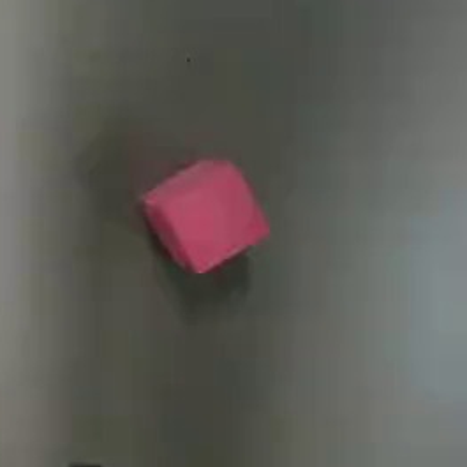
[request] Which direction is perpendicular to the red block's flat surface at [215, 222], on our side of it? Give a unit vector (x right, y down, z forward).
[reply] x=0.38, y=0.18, z=-0.91
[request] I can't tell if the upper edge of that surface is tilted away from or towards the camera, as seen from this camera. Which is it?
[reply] Towards.
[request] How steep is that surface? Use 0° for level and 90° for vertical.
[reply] 0 degrees.
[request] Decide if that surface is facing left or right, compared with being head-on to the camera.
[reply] Right.
